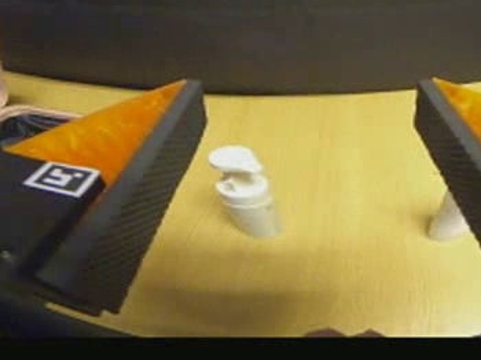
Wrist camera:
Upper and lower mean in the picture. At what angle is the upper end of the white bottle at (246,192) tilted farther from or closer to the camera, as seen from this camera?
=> 46° closer to the camera
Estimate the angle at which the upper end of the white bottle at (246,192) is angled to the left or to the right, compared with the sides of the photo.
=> 19° to the left
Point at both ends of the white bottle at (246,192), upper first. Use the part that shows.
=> (230,145) and (262,238)
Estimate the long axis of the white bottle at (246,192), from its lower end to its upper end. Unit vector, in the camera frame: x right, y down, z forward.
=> (-0.18, -0.71, -0.68)
